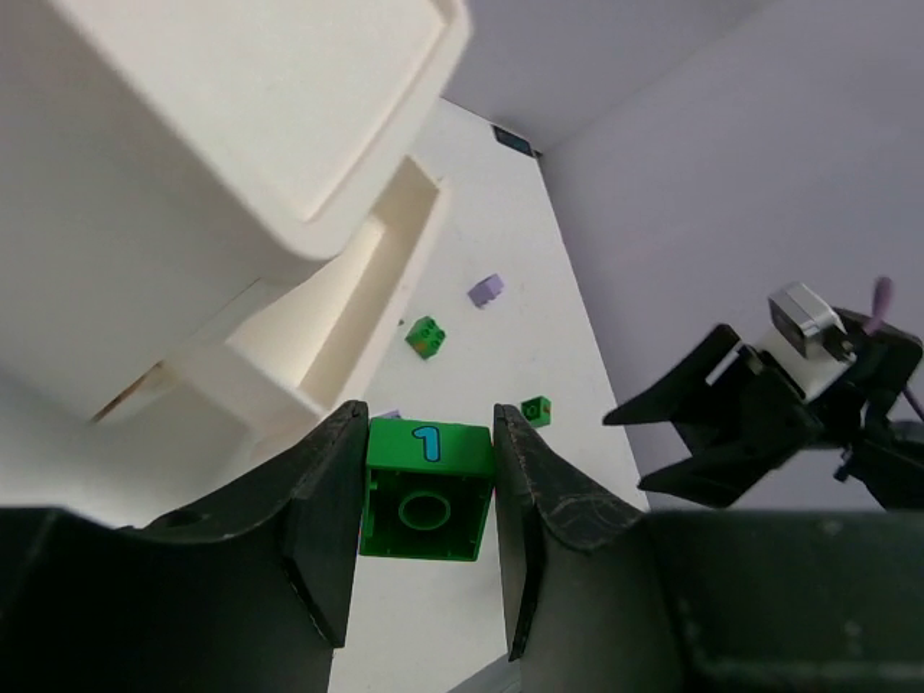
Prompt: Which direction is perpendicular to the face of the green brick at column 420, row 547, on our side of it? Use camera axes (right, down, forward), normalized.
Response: [0.01, 0.45, -0.89]

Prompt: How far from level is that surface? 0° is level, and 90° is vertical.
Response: 66 degrees

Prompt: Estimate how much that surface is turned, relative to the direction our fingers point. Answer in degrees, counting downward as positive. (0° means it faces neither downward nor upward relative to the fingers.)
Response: -23

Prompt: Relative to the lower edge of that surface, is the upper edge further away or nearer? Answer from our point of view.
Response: nearer

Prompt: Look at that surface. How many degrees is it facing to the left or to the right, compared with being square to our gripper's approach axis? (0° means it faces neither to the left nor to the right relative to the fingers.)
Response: 0 degrees

